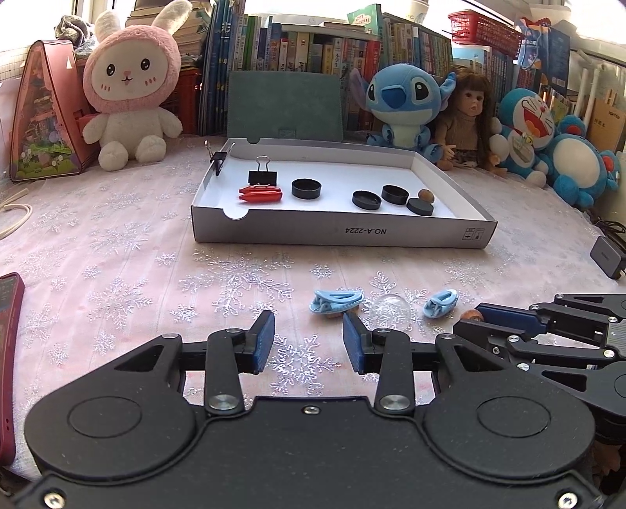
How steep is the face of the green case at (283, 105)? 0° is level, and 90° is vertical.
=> 60°.
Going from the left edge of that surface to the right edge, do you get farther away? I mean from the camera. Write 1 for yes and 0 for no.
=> 1
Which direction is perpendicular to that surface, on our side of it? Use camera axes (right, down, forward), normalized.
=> [0.25, 0.13, -0.96]
